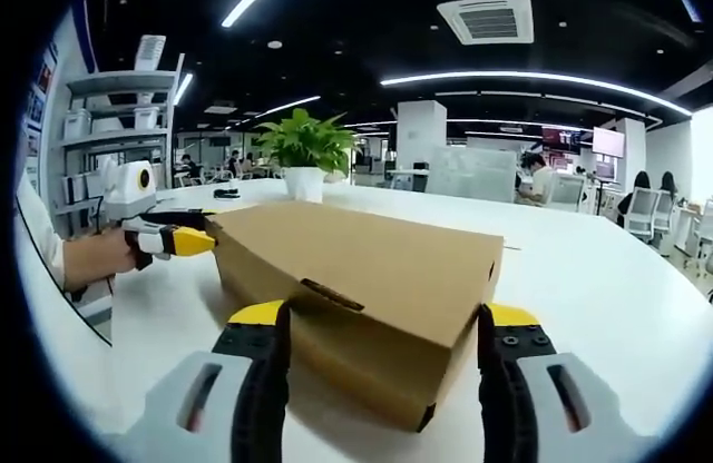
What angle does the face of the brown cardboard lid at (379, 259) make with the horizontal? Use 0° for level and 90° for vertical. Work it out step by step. Normal (right, down, forward): x=-0.01, y=-0.95, z=-0.32
Up: x=0.01, y=-0.95, z=-0.31
Result: 1 degree
